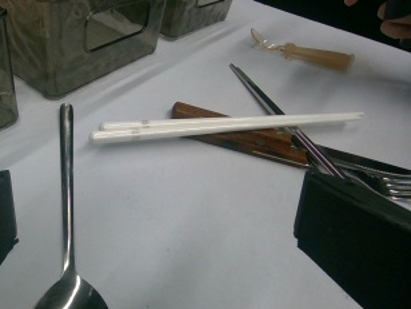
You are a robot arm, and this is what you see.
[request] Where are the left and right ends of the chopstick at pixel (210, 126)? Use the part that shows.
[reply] (89, 134) and (362, 116)
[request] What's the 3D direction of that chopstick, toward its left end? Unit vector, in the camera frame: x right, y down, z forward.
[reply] (-0.87, 0.08, -0.49)
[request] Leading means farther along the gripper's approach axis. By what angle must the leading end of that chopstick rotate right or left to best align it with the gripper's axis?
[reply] Turn it 75° left.
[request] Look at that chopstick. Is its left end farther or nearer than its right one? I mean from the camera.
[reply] Nearer.
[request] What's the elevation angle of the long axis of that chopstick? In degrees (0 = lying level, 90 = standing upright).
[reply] 1°.
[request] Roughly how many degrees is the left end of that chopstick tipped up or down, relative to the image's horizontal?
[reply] 4° down.
